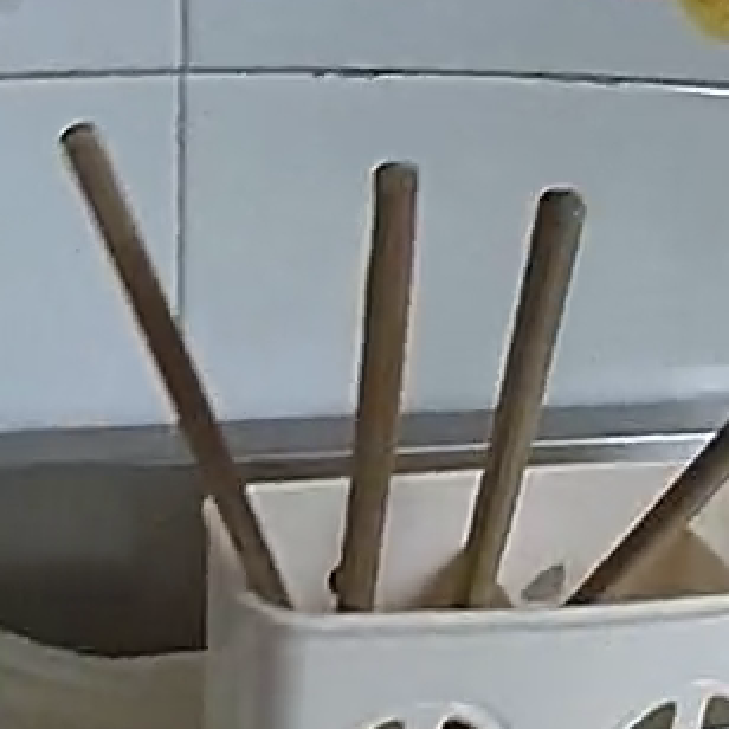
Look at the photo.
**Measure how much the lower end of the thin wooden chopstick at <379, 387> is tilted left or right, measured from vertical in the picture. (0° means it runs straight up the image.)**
6 degrees left.

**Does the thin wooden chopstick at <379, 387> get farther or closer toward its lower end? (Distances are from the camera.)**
Farther.

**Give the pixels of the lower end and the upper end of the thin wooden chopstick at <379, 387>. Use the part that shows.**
<354, 612> and <400, 161>

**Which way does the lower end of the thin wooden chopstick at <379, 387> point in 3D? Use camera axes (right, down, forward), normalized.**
[-0.07, 0.75, 0.65]

